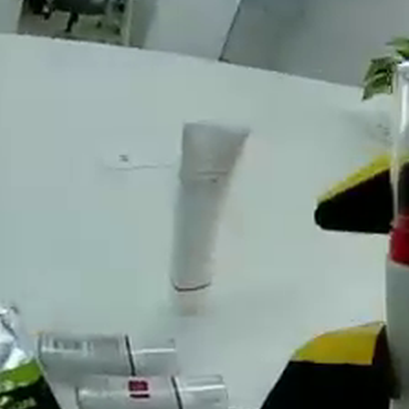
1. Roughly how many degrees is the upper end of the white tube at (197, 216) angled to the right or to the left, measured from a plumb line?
3 degrees left.
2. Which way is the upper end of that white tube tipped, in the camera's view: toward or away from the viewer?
Toward.
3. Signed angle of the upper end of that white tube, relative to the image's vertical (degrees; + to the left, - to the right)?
-7
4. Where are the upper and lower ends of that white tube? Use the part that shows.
(214, 120) and (191, 314)
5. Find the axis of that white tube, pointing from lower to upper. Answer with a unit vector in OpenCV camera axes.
x=0.15, y=-0.84, z=-0.51
